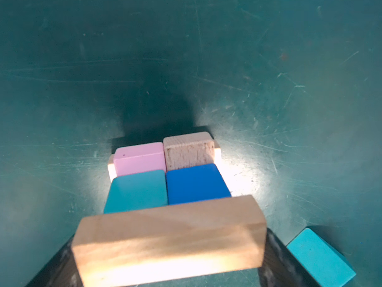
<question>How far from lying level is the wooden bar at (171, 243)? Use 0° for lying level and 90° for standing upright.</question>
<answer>0°</answer>
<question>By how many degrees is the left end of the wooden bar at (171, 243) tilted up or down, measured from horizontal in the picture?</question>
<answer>8° down</answer>
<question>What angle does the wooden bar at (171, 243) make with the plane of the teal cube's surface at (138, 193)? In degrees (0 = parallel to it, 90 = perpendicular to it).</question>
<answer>2°</answer>
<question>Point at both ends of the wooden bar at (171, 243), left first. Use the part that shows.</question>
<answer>(70, 257) and (268, 230)</answer>
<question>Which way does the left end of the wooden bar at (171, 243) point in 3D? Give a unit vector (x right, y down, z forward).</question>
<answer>[-0.98, 0.11, -0.13]</answer>
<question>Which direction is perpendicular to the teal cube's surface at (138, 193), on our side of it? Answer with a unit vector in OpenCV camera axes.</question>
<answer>[-0.06, -0.85, -0.53]</answer>
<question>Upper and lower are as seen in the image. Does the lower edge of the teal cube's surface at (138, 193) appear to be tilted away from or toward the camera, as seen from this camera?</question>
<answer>toward</answer>
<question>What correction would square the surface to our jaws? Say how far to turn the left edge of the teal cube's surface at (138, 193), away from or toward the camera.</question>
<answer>turn it 6° toward the camera</answer>
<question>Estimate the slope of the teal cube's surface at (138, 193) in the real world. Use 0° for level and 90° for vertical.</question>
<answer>83°</answer>
